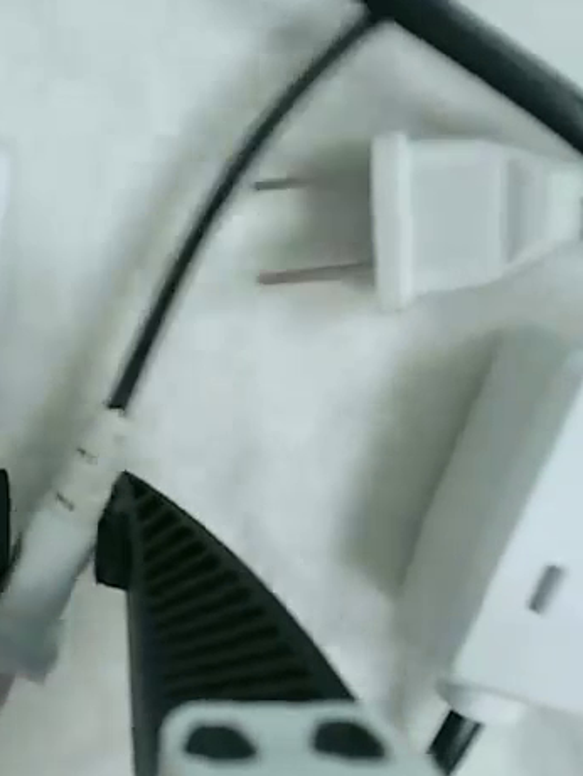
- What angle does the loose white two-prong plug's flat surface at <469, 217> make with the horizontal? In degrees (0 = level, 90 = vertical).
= 5 deg.
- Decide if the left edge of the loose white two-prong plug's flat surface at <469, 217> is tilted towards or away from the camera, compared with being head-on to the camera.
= Towards the camera.
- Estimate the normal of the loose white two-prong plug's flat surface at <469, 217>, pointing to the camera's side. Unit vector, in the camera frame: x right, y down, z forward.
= [0.16, 0.14, -0.98]
